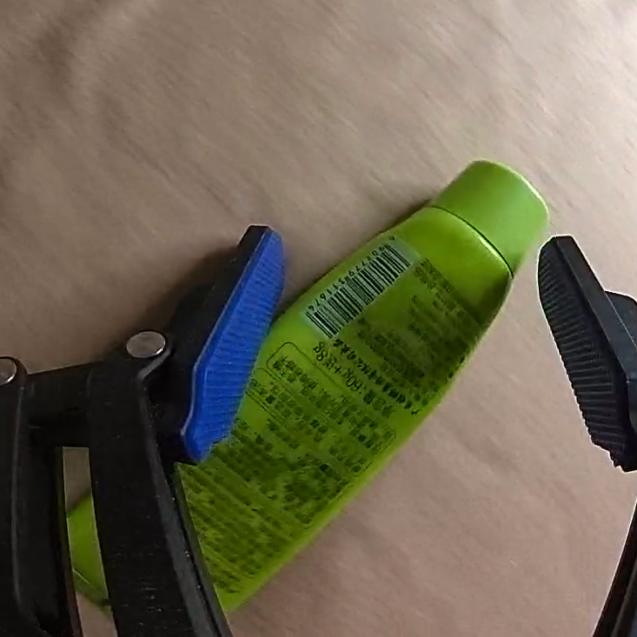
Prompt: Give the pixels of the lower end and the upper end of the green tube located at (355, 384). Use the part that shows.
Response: (185, 578) and (511, 170)

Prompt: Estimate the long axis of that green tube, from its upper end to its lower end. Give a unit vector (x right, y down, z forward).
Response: [-0.63, 0.77, -0.09]

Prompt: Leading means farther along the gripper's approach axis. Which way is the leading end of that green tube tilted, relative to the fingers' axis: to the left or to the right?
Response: To the right.

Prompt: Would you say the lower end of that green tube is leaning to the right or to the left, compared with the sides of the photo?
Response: To the left.

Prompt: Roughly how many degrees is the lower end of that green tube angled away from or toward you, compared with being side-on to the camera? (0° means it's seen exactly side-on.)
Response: 2 deg toward me.

